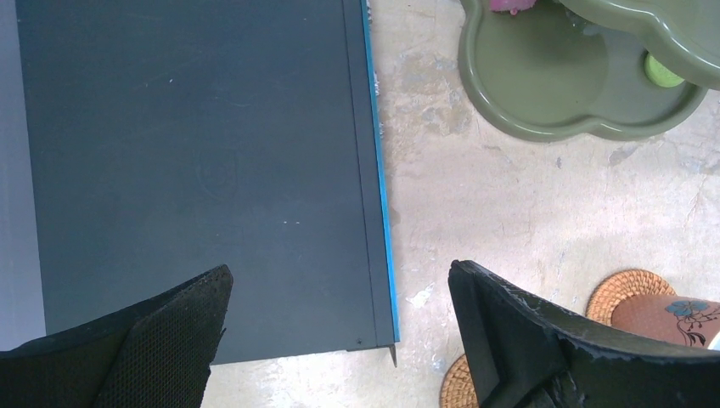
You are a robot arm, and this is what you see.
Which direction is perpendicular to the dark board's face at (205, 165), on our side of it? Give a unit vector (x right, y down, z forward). x=0.04, y=-0.02, z=-1.00
